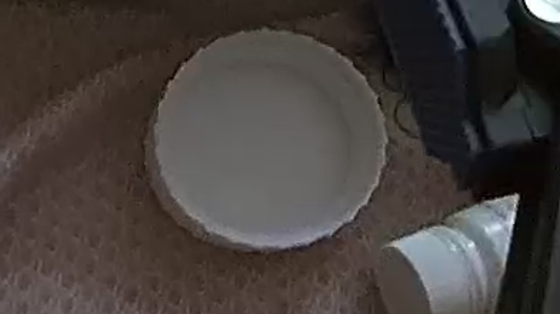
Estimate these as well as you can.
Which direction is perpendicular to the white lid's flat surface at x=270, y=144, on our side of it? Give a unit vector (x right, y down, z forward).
[0.27, -0.20, -0.94]

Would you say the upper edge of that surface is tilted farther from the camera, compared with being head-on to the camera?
Yes

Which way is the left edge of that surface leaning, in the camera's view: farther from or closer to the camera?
Closer

